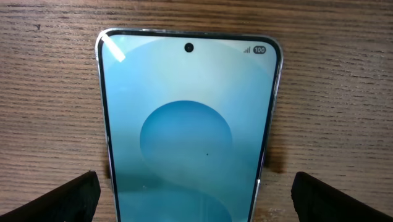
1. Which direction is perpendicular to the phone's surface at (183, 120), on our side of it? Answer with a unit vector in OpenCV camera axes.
x=0.00, y=0.32, z=-0.95
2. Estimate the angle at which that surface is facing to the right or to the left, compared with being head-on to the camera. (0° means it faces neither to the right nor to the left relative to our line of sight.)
4 degrees left.
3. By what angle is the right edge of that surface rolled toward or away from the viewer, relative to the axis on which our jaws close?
1 degree away.
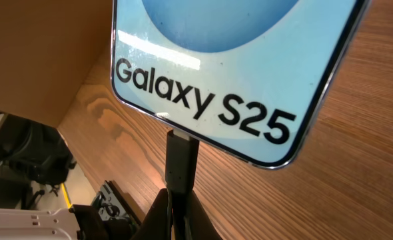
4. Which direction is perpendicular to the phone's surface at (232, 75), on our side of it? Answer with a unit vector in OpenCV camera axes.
x=-0.46, y=0.19, z=-0.87
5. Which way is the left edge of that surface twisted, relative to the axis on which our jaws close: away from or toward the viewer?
Away.
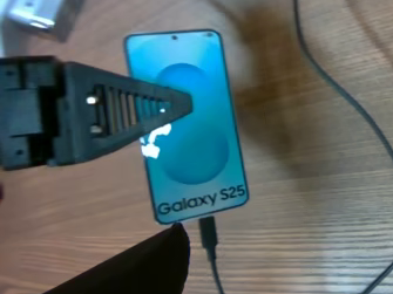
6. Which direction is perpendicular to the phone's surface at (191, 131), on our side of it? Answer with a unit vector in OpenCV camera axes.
x=-0.04, y=0.02, z=-1.00
